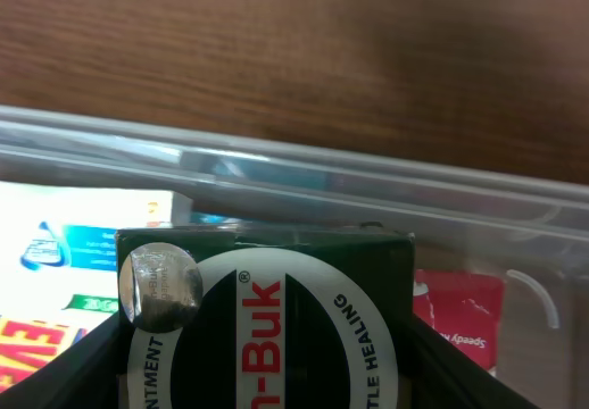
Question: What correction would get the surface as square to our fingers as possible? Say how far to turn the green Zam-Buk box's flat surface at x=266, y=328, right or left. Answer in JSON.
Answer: {"turn": "left", "degrees": 1}

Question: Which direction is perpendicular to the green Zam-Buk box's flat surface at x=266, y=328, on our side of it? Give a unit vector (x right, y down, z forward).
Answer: (0.09, -0.01, -1.00)

